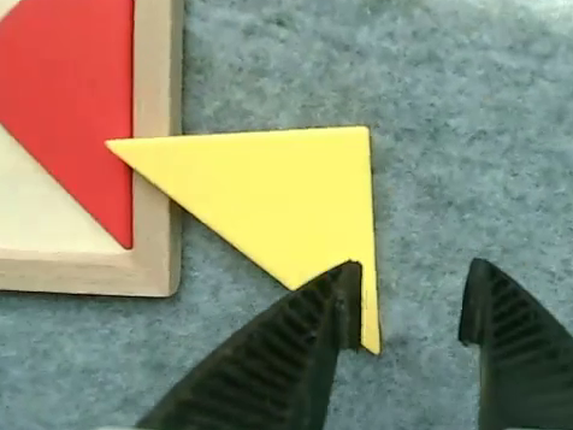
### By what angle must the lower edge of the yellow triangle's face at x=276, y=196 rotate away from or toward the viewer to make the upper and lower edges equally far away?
turn it 9 degrees toward the viewer

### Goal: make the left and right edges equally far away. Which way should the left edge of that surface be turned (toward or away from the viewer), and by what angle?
turn it 8 degrees toward the viewer

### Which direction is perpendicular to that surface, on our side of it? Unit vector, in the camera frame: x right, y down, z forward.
[-0.12, 0.19, -0.98]

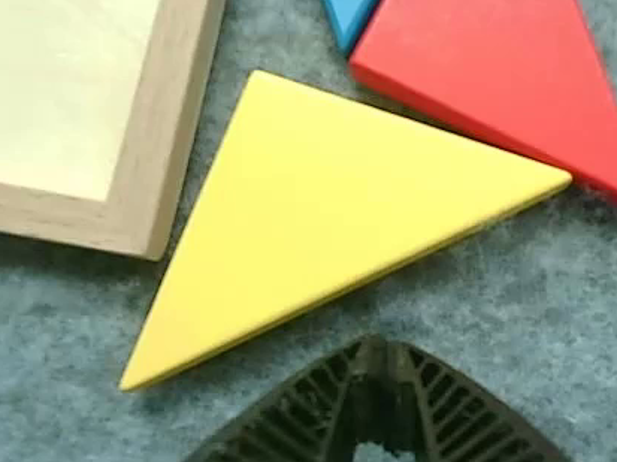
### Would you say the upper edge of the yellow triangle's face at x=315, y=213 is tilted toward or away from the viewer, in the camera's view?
away from the viewer

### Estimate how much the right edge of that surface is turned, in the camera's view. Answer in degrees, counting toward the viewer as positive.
10

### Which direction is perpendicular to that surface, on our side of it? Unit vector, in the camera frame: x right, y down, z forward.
[-0.18, -0.17, -0.97]

